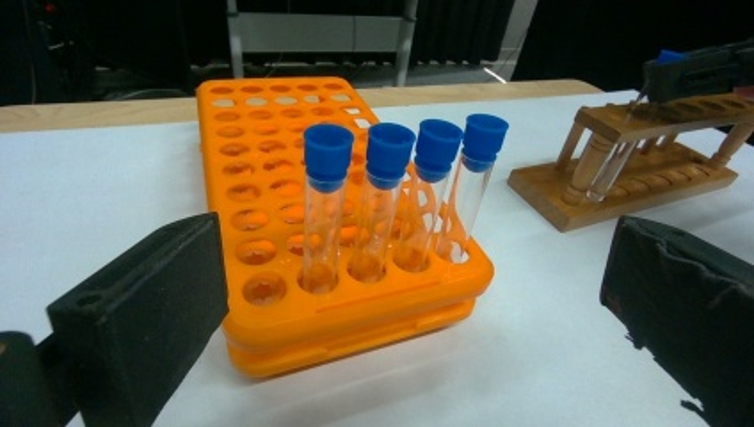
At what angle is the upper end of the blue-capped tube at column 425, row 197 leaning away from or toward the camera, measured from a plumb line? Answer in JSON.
{"direction": "toward", "degrees": 4}

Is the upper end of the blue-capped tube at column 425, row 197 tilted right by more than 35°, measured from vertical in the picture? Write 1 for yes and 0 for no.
0

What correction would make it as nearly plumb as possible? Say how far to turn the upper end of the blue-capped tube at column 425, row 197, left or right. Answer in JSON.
{"turn": "right", "degrees": 1}

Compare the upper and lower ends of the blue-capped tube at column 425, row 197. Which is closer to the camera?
Upper

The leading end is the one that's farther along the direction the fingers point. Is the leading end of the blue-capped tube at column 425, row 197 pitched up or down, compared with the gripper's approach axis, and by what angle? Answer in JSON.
{"direction": "down", "degrees": 65}

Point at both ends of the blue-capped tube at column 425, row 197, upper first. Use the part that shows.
column 444, row 121 and column 407, row 271

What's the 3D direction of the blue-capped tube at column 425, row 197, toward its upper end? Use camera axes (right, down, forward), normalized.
x=0.10, y=-0.72, z=-0.68

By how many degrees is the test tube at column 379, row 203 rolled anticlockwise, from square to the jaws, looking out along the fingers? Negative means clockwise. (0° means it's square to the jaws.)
-8

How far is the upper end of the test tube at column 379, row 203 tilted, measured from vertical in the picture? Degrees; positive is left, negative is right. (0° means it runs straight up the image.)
-10

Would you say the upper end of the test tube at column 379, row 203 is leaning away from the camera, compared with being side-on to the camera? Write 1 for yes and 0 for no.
0

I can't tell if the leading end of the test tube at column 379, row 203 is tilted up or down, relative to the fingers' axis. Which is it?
Down

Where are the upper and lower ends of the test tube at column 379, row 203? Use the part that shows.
column 392, row 123 and column 365, row 282

